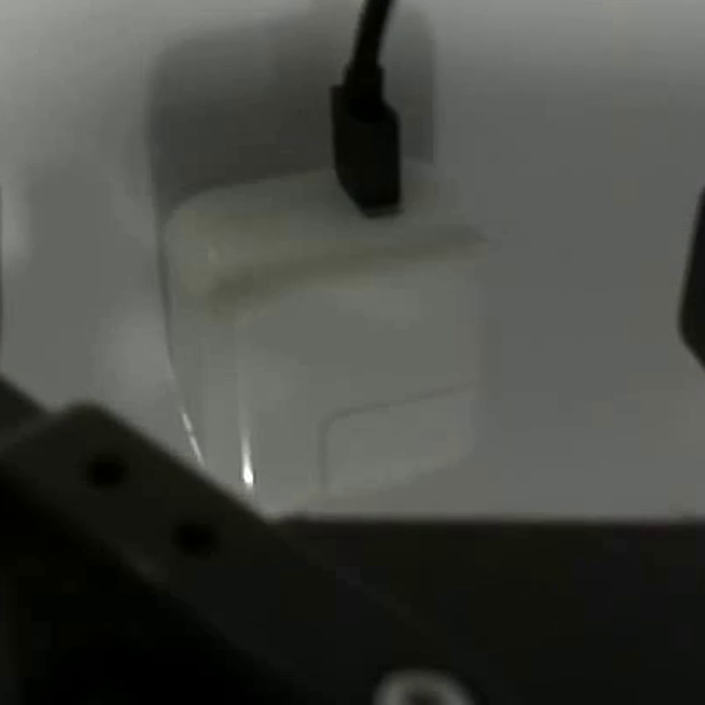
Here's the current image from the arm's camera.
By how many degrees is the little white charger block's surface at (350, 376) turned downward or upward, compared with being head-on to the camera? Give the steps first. Normal (right, down, forward): (0.36, 0.56, -0.75)
Result: down by 38°
